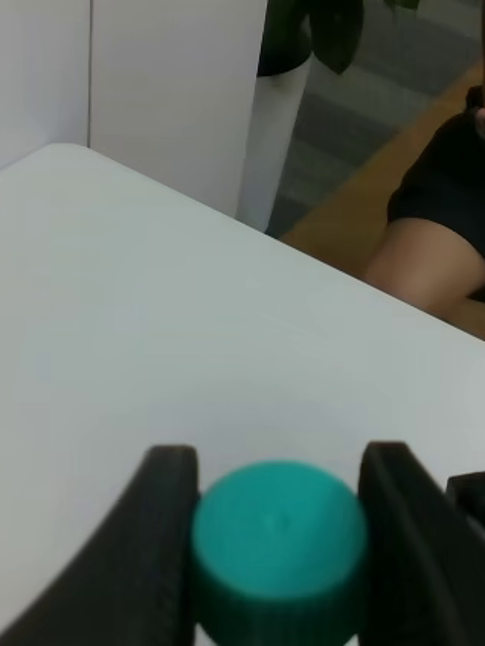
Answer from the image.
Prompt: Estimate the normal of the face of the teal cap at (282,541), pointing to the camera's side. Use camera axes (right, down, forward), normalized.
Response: [0.09, -0.86, -0.49]

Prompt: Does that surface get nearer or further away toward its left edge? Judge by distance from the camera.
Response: nearer

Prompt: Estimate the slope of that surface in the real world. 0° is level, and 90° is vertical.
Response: 12°

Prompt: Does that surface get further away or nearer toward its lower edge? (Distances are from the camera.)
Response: nearer

